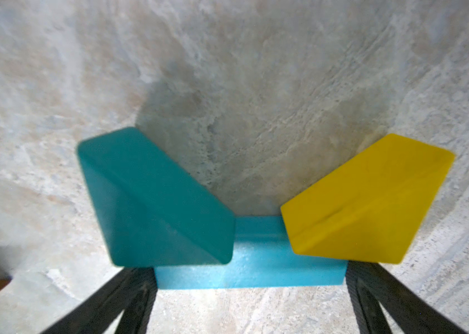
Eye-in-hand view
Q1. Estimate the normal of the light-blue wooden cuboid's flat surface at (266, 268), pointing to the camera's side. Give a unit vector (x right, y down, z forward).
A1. x=-0.03, y=0.44, z=-0.90

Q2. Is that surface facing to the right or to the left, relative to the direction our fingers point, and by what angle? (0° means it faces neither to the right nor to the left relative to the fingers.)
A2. Right by 3°

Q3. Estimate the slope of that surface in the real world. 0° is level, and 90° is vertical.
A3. 7°

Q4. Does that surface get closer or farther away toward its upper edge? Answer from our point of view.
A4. Closer

